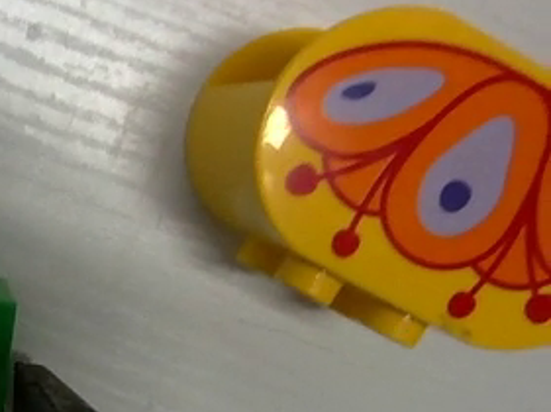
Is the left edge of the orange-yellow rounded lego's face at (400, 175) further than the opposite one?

No

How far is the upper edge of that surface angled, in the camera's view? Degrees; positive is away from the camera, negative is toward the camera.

-7

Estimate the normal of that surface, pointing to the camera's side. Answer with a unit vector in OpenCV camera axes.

x=0.40, y=0.12, z=-0.91

